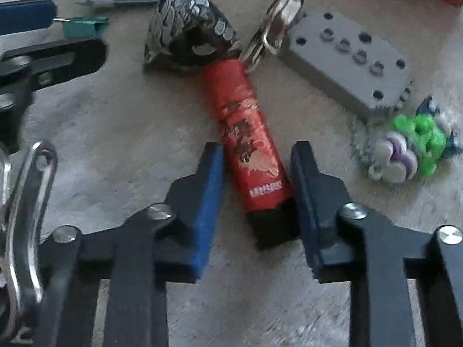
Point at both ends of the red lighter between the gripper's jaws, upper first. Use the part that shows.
x=218, y=60 and x=286, y=241

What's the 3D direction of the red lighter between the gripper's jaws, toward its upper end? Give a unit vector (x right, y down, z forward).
x=-0.31, y=-0.92, z=0.25

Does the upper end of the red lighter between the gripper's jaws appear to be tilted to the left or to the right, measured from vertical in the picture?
left

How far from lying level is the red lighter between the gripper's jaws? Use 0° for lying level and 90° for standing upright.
1°

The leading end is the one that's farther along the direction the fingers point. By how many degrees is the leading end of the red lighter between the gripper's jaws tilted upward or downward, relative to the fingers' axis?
43° up

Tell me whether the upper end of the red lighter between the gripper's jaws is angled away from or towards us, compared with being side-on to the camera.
away

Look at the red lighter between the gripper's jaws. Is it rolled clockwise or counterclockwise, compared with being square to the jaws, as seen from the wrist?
CCW

